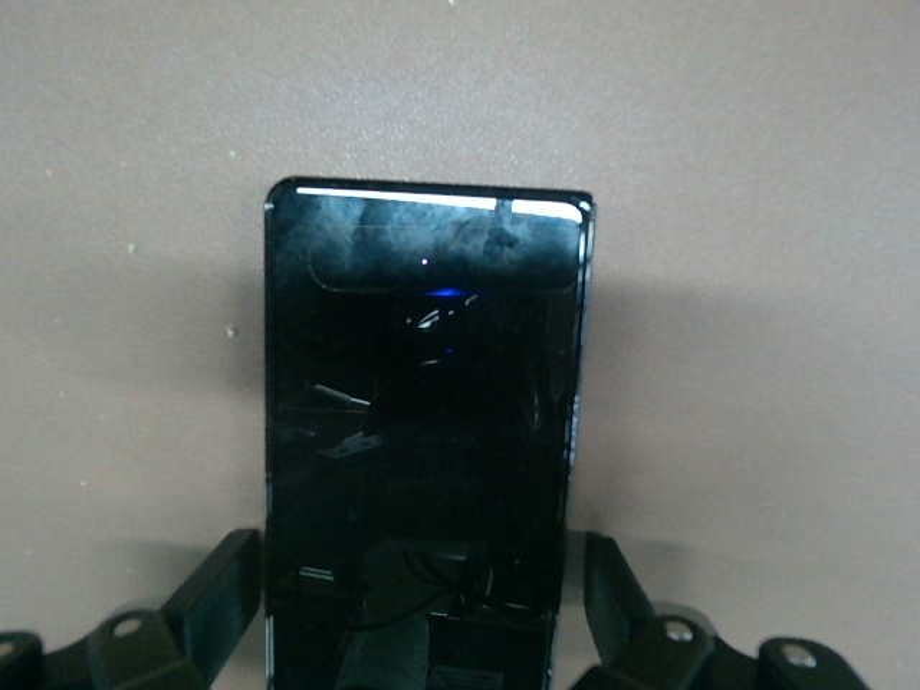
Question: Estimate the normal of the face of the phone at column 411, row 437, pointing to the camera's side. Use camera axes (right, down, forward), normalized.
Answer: (-0.02, 0.17, -0.99)

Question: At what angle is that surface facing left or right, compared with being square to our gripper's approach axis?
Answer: Left by 1°

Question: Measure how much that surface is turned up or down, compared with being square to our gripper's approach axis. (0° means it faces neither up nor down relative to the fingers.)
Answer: Down by 3°

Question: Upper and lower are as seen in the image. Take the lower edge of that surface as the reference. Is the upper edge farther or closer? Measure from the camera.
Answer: Closer

